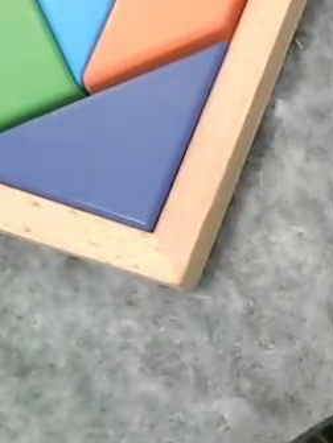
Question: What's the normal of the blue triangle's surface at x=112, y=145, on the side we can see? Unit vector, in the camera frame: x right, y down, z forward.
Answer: [-0.33, -0.29, -0.90]

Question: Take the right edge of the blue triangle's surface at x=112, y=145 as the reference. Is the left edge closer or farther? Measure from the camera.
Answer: farther

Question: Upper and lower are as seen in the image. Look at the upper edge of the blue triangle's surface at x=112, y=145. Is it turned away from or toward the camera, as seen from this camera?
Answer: away

